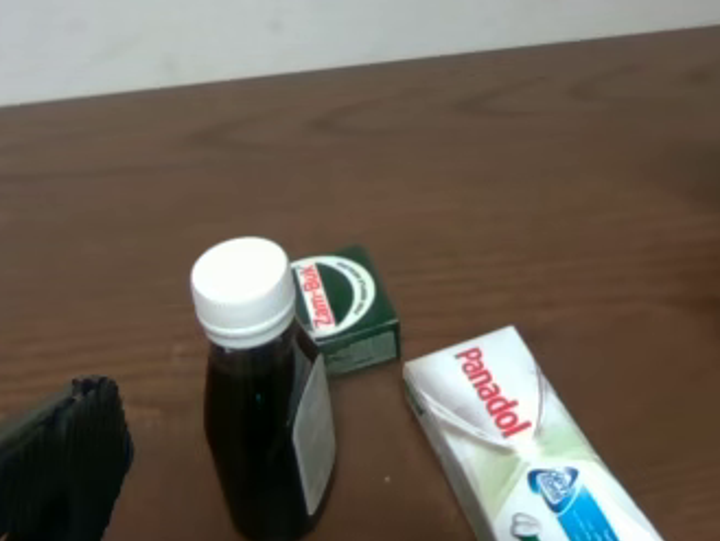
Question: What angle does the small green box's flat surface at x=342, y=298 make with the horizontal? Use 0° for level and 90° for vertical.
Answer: 3°.

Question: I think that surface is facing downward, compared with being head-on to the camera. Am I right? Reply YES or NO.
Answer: NO

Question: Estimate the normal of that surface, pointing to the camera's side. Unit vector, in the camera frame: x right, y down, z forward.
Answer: (-0.06, -0.75, -0.66)

